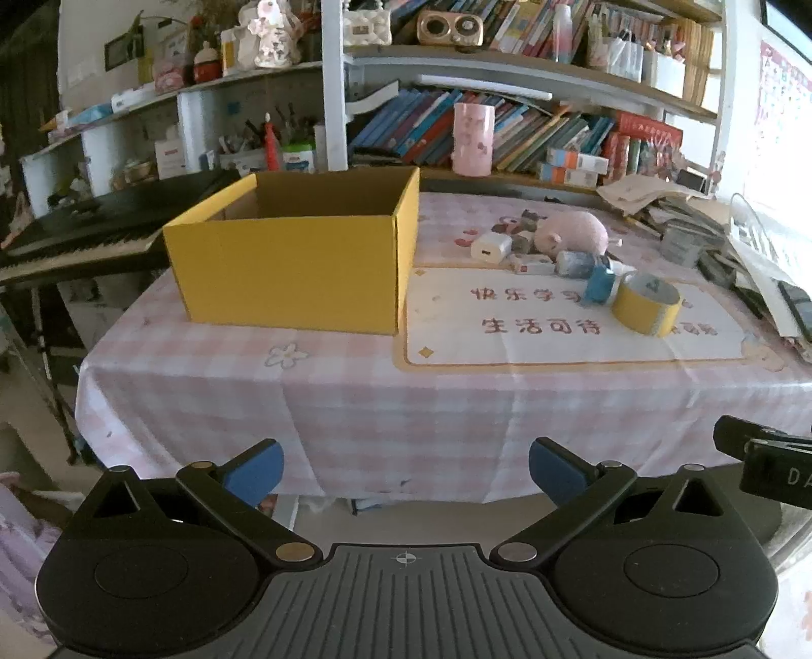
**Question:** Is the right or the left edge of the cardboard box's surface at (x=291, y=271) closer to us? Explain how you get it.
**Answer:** Normal (right, down, forward): x=-0.12, y=0.57, z=-0.81
Result: right

